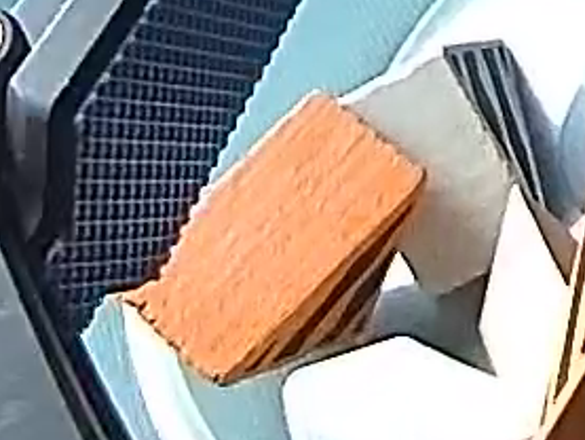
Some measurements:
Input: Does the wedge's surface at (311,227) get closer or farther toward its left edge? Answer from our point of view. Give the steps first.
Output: Normal (right, down, forward): x=-0.30, y=-0.40, z=-0.86
Result: farther
